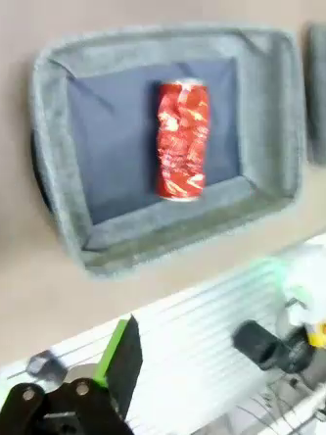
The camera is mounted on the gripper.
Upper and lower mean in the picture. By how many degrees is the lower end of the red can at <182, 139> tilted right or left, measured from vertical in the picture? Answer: left by 1°
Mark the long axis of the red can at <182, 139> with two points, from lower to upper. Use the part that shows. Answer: <181, 200> and <184, 78>
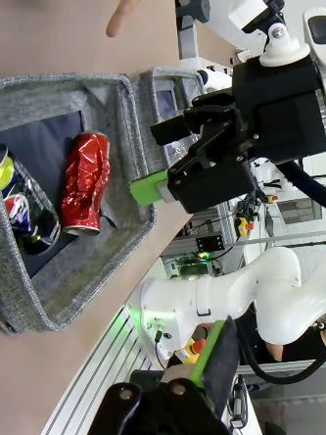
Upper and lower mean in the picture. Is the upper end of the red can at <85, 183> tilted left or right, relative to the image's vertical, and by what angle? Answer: right by 12°
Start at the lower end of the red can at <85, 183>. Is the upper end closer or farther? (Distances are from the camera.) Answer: farther
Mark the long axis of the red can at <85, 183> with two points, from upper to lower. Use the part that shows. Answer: <97, 132> and <76, 235>
